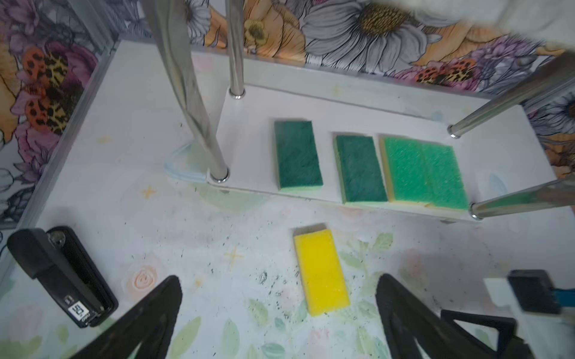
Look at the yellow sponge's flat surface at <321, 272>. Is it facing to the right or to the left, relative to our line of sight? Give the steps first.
Normal (right, down, forward): (0.16, -0.35, -0.92)
Result: Right.

